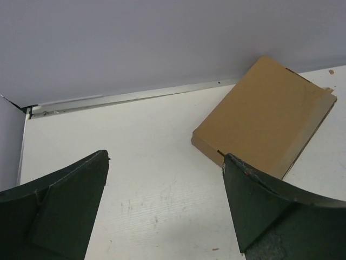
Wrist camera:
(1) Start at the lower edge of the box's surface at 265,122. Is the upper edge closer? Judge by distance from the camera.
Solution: no
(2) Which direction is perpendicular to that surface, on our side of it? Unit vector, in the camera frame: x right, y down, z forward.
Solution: (-0.04, -0.39, -0.92)
